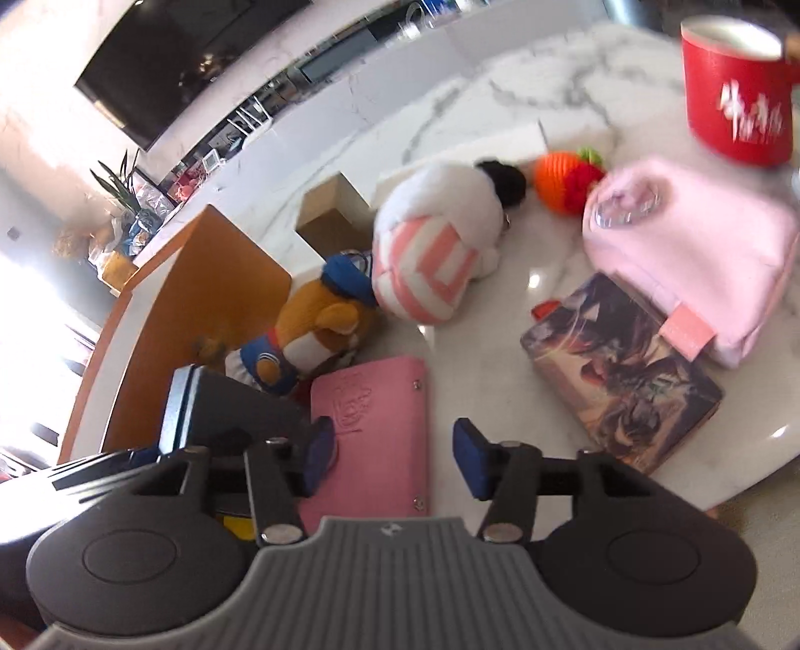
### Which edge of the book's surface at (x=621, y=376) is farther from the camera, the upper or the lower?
upper

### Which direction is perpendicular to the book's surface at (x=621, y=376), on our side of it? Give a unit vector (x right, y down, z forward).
(-0.57, -0.45, -0.69)

